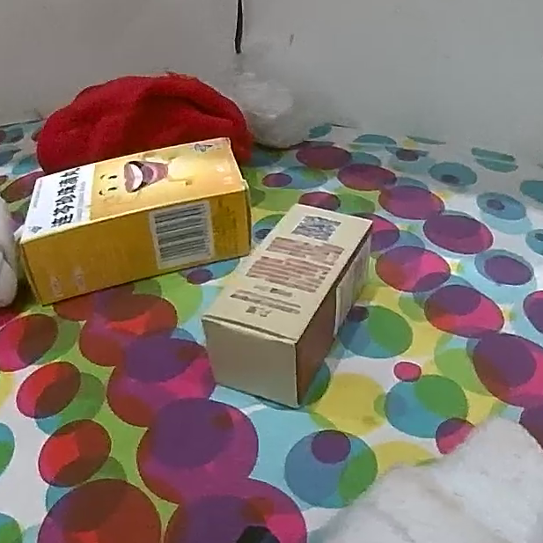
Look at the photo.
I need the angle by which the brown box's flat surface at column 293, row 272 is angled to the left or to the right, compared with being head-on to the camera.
2° left

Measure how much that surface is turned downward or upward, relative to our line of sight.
51° up

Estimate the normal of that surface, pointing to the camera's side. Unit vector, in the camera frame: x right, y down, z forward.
x=-0.06, y=-0.78, z=-0.63

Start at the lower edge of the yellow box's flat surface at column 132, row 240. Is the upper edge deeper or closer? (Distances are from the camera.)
closer

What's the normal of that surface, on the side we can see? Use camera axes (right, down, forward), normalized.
x=0.24, y=0.56, z=-0.80

